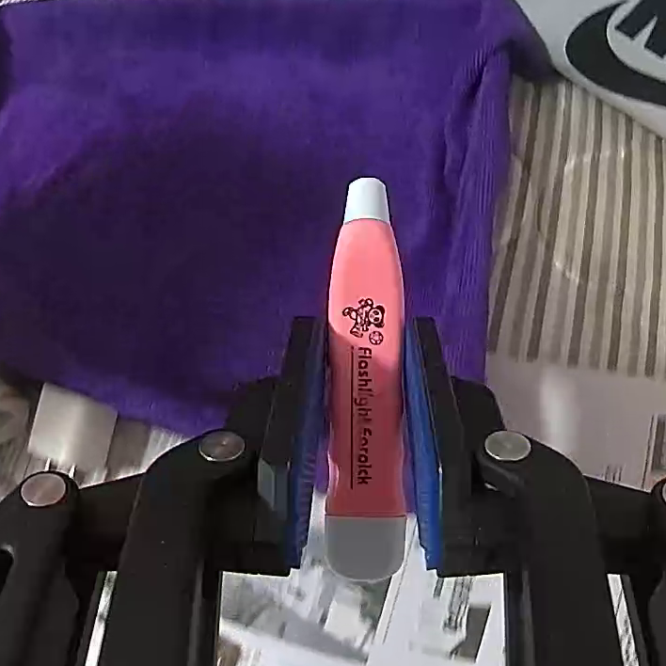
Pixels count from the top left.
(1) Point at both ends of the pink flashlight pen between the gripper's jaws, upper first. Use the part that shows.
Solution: x=366, y=178 and x=367, y=581
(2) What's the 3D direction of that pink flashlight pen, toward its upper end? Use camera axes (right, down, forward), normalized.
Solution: x=0.02, y=-0.97, z=0.24
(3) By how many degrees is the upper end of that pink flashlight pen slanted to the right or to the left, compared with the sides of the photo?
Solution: 0 deg
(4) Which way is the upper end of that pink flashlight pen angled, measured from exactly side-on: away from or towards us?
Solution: away
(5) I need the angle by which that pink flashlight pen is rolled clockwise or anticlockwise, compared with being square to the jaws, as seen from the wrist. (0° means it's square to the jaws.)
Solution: 0 deg
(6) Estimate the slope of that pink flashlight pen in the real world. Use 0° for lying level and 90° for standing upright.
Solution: 5 deg
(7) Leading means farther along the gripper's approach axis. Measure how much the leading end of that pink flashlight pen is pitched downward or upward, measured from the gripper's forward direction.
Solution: up by 47 deg
